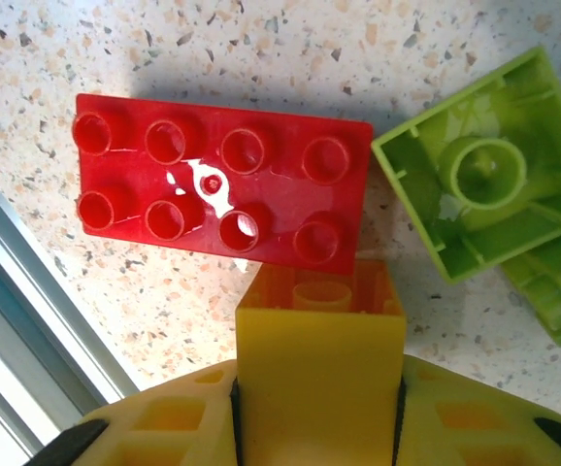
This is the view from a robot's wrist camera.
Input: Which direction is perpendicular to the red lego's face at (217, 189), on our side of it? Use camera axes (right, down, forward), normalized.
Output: x=-0.23, y=0.20, z=-0.95
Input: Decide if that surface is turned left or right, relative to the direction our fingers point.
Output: left
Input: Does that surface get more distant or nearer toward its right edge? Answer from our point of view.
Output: nearer
